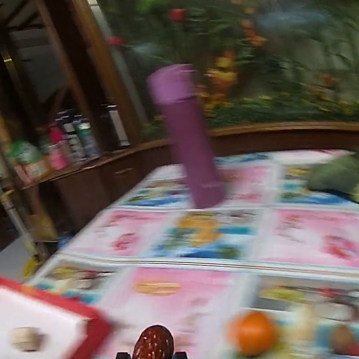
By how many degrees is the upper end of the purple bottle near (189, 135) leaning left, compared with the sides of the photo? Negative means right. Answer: 20
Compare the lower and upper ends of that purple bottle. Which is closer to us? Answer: upper
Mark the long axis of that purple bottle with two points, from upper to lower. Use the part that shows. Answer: (162, 67) and (212, 206)
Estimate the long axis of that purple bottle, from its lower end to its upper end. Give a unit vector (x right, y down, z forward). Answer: (-0.31, -0.90, -0.30)
